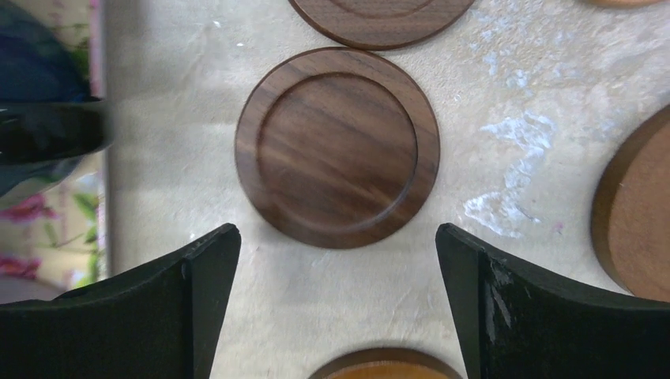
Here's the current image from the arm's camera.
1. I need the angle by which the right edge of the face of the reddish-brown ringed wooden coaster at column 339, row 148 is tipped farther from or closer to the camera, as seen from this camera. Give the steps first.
Normal (right, down, forward): x=-0.04, y=0.27, z=-0.96
Result: Closer by 2 degrees
